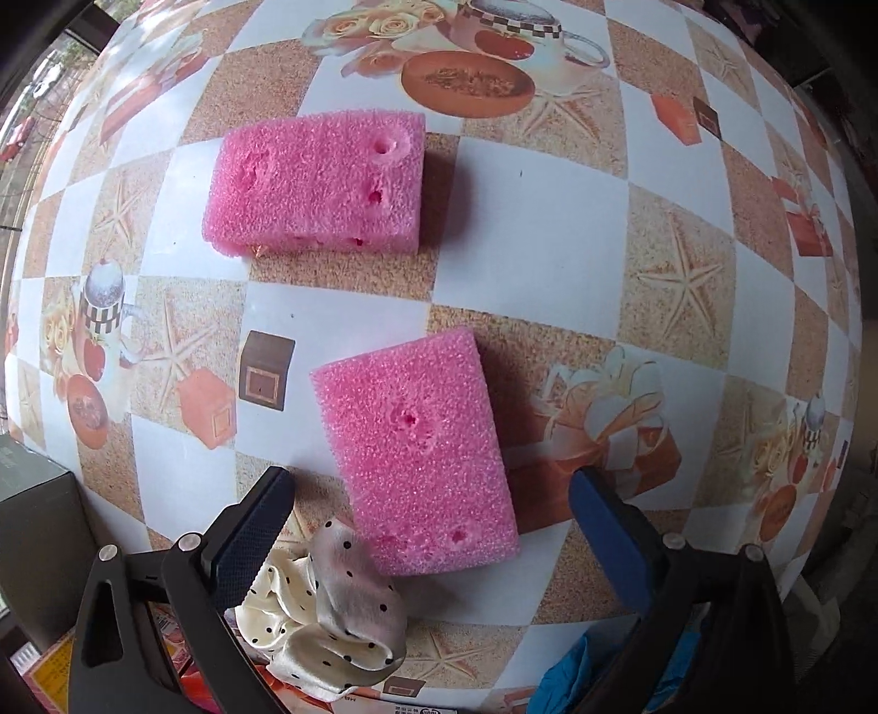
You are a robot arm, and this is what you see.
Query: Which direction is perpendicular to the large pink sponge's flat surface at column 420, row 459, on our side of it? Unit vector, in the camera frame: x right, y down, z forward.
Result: (-0.07, 0.06, -1.00)
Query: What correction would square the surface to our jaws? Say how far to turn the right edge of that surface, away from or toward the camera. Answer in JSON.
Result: {"turn": "away", "degrees": 6}
